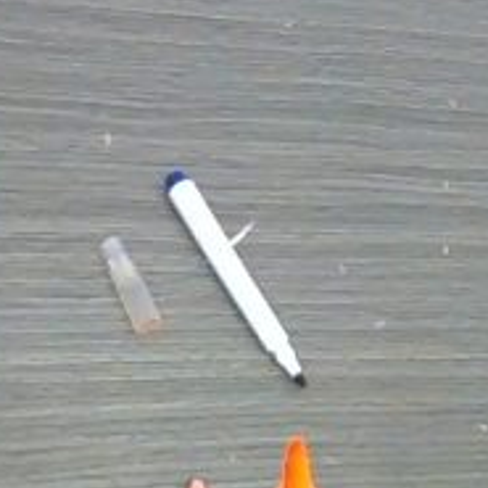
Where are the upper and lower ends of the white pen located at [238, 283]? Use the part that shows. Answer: [170, 174] and [302, 385]
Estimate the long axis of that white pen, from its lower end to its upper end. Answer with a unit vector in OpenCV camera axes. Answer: (-0.52, -0.80, 0.30)
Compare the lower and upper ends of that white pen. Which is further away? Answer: upper
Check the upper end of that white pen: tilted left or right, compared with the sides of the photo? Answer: left
